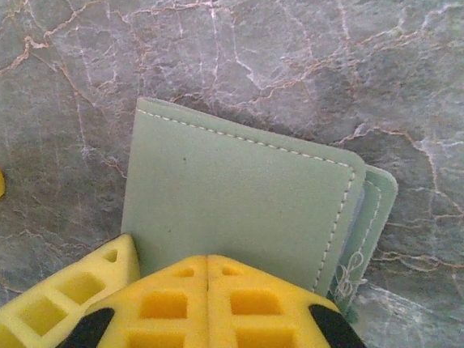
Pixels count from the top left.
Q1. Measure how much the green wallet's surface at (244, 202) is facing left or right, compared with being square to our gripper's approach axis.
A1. Left by 26 degrees

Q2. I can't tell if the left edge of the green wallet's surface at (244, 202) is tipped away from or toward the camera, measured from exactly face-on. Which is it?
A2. Away

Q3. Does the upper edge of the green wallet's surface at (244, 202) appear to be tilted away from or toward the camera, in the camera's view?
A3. Toward

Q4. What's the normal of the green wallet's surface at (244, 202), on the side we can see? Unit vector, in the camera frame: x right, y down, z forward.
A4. [-0.37, 0.25, -0.90]

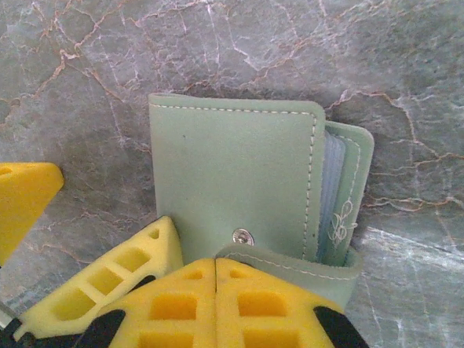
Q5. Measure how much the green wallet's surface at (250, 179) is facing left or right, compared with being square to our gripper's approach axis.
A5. Left by 34 degrees

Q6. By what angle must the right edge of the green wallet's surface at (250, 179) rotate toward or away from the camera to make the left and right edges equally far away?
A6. Turn it away from the camera by 30 degrees

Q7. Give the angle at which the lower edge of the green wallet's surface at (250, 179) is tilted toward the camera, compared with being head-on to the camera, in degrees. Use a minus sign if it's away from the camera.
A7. -23

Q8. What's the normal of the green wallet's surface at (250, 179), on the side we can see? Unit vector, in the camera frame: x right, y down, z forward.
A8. [-0.52, 0.33, -0.79]

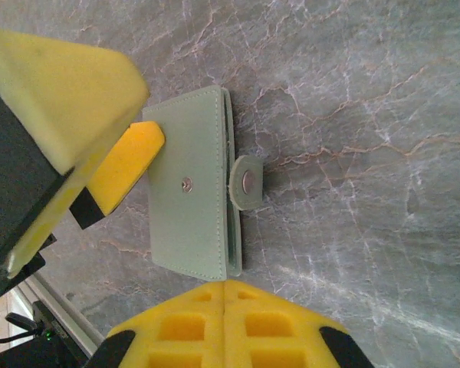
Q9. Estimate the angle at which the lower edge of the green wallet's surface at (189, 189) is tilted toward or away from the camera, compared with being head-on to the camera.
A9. Away by 3 degrees

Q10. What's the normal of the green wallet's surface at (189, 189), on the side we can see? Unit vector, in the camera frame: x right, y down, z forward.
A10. [-0.67, 0.03, -0.74]

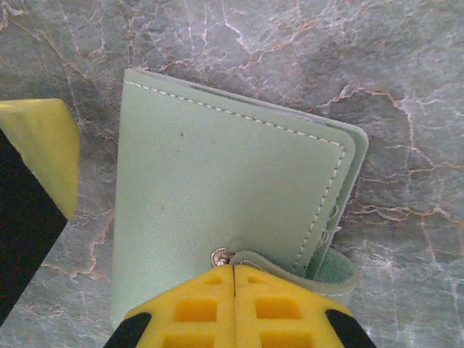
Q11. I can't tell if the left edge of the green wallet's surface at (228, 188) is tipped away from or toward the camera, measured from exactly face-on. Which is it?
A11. Away

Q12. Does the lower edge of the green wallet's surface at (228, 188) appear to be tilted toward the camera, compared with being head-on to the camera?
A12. No

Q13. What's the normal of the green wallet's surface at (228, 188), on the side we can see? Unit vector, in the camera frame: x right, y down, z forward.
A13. [-0.36, 0.26, -0.90]

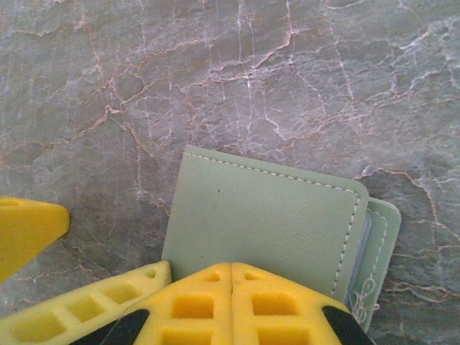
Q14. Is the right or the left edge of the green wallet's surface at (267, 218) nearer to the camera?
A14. Right

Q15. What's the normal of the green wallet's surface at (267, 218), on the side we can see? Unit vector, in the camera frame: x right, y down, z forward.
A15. [-0.46, 0.02, -0.89]

